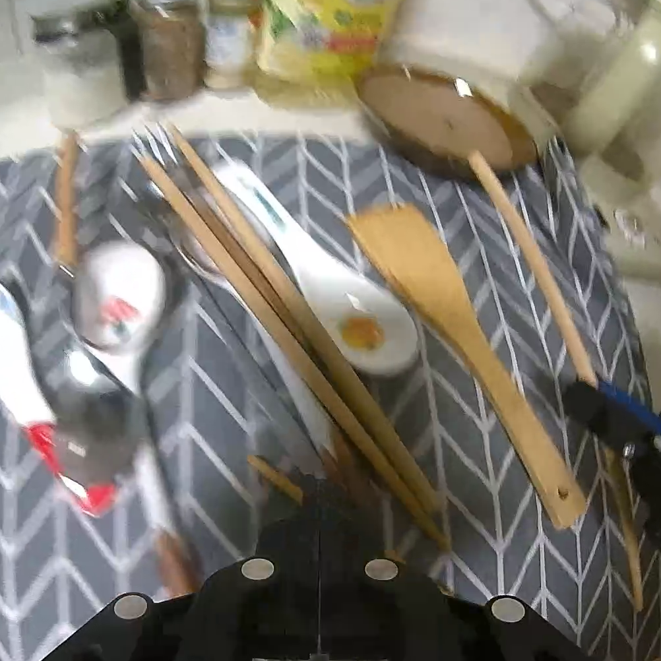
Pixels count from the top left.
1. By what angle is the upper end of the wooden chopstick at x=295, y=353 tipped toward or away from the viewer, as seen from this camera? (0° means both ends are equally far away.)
10 deg away from the viewer.
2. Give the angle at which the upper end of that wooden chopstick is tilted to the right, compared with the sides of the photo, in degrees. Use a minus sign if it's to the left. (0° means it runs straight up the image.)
-38
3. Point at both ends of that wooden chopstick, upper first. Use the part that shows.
x=143, y=158 and x=447, y=549
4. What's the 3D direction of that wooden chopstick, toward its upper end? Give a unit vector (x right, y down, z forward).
[-0.61, -0.78, 0.10]
